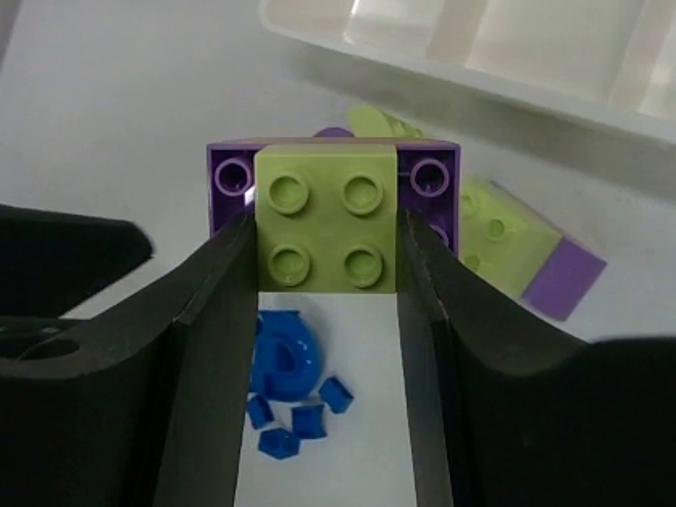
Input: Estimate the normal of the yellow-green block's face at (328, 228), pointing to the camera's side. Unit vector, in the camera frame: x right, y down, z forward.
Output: x=-0.05, y=0.31, z=-0.95
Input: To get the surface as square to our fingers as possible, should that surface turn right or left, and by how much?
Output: Turn it 2° right
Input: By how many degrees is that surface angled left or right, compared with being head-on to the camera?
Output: 4° left
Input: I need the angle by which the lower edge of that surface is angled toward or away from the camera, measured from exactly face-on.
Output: 16° away
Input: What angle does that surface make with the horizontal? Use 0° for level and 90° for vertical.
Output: 39°
